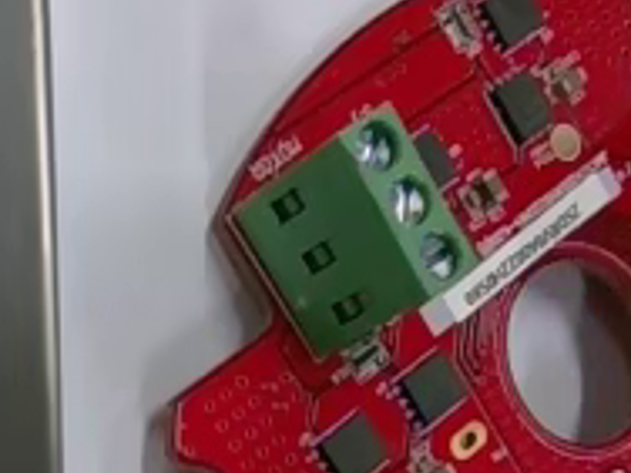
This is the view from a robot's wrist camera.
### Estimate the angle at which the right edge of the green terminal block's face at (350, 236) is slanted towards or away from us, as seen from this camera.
8 deg towards

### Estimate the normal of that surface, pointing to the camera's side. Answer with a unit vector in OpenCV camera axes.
x=-0.16, y=0.14, z=-0.98

